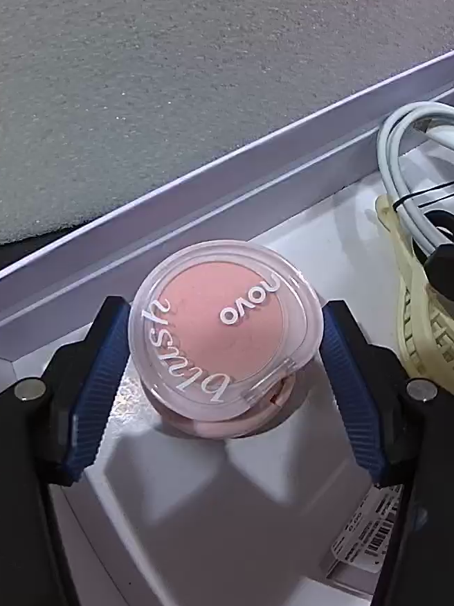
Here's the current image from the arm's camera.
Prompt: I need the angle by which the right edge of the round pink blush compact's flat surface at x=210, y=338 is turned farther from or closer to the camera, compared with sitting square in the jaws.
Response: Farther by 1°

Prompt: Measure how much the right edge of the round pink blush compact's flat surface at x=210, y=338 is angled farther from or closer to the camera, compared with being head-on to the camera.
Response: Farther by 1°

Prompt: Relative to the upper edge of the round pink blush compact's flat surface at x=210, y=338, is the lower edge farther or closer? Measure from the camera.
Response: Closer

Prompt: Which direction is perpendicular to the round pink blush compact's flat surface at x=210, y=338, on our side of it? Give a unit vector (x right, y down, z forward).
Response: [0.04, -0.31, -0.95]

